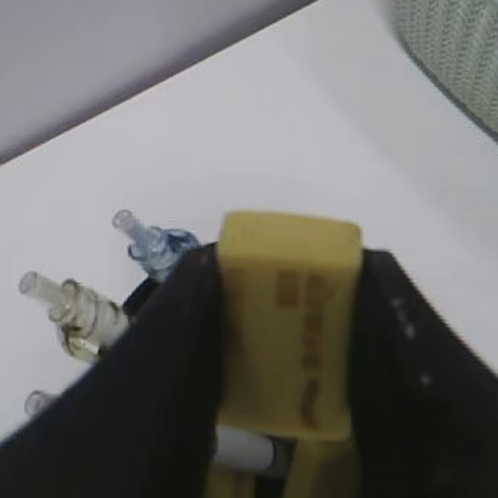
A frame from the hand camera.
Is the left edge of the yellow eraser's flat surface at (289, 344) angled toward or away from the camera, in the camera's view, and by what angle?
away by 3°

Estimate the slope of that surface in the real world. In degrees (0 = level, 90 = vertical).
51°

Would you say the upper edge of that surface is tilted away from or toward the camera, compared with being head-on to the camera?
toward

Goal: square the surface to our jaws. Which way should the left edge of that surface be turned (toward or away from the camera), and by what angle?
turn it toward the camera by 3°

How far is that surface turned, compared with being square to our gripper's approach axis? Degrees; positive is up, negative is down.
4

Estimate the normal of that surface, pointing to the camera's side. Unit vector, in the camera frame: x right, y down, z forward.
(-0.09, 0.47, -0.88)

